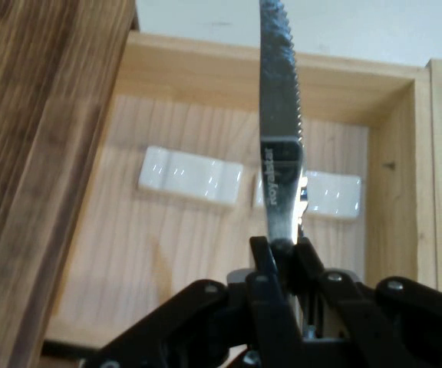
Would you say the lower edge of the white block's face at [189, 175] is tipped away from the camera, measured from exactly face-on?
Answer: No.
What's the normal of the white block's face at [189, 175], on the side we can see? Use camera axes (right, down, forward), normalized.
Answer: x=0.02, y=-0.31, z=-0.95
